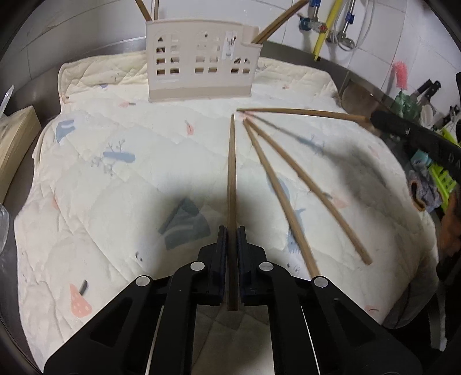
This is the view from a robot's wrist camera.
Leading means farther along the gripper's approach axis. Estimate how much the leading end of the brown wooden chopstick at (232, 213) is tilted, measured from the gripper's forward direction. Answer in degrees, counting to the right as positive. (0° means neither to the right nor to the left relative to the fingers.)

0

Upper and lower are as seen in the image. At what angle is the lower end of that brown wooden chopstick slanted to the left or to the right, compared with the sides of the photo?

0 degrees

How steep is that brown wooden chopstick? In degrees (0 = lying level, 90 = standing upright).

2 degrees

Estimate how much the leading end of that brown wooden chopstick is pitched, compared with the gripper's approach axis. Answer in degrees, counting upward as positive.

34

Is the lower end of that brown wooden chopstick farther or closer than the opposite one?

Closer

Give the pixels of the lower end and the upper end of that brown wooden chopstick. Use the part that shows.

(232, 310) and (231, 114)

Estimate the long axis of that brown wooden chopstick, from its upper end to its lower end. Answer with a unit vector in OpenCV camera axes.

(0.00, 0.77, -0.64)

